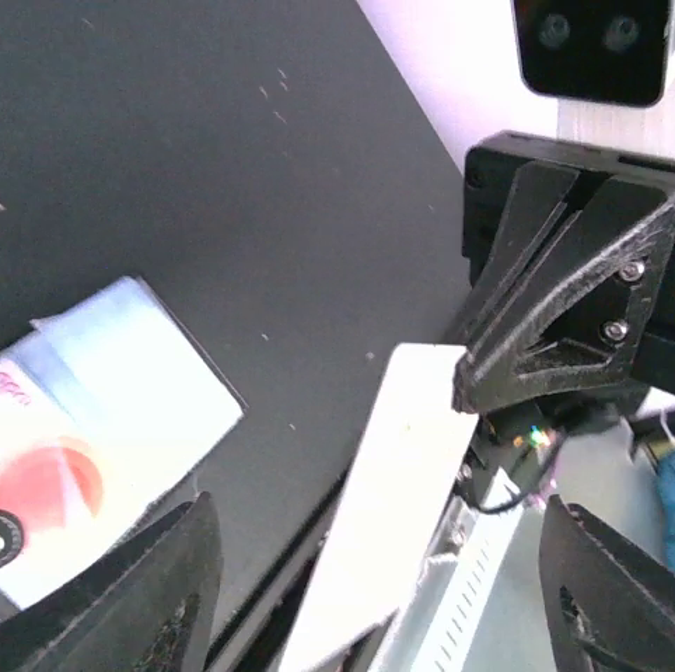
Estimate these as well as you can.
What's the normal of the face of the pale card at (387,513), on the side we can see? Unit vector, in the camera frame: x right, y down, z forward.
(0.72, 0.36, -0.60)

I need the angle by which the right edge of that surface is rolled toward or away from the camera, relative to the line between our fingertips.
50° away from the camera

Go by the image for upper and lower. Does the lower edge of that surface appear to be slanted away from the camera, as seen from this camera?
yes

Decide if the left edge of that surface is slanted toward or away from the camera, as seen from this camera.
toward the camera

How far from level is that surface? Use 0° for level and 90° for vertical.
42°

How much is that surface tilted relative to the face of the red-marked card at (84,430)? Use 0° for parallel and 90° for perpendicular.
41°

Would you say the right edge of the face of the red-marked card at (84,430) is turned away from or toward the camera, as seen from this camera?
away from the camera

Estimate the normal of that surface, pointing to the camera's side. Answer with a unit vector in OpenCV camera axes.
(0.66, -0.33, -0.67)

